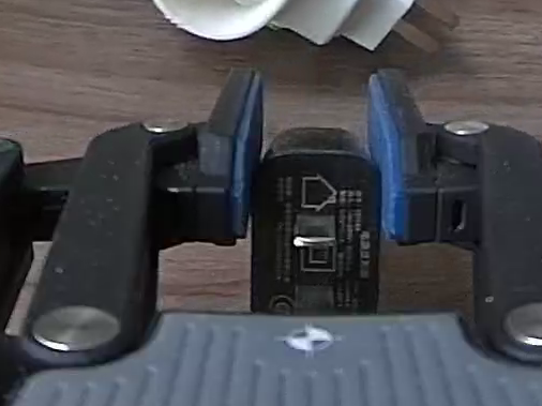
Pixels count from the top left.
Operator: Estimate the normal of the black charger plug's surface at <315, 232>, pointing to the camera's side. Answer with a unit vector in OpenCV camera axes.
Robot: x=0.01, y=0.14, z=-0.99
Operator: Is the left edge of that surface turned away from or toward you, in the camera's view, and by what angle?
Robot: 4° toward
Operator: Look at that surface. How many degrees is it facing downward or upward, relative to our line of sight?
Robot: 10° down
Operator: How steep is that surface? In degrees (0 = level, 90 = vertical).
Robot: 35°
